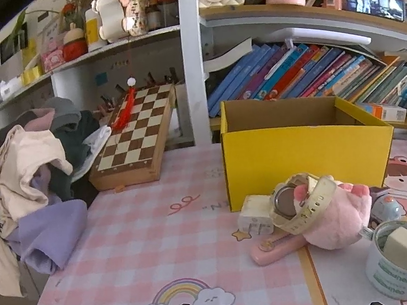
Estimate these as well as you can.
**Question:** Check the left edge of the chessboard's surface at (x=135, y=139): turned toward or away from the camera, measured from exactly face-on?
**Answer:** Away

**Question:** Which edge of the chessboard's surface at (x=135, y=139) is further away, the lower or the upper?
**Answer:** Upper

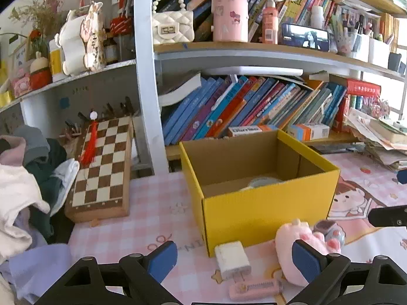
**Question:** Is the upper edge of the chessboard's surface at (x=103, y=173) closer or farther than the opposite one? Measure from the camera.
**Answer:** Farther

